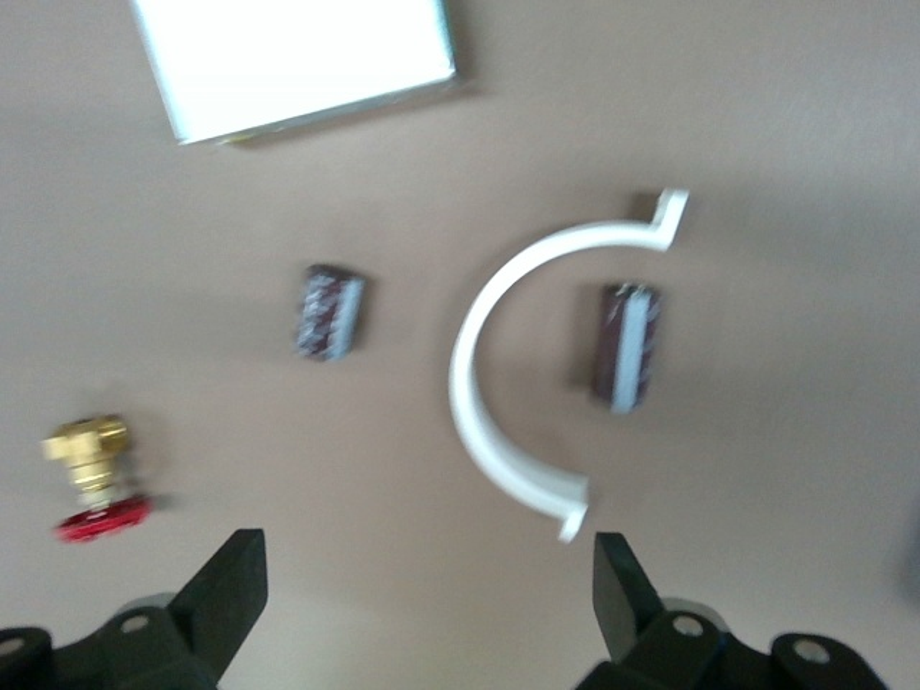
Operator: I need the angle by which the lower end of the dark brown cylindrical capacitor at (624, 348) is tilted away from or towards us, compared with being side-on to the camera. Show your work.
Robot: Ends: lower (616, 412); upper (631, 283)
Axis, upper to lower (right, down, forward): (0.00, 0.94, 0.35)
Result: away by 20 degrees
